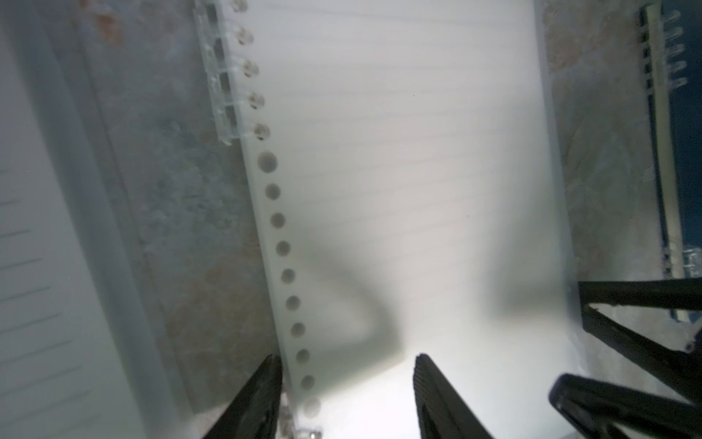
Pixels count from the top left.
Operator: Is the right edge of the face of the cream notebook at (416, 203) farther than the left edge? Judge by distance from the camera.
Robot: yep
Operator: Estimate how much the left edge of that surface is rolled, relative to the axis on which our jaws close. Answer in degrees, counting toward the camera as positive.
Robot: 16
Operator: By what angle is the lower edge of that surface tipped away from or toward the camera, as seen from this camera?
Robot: 0 deg
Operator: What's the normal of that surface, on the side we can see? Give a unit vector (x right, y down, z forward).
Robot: x=0.29, y=0.05, z=-0.96
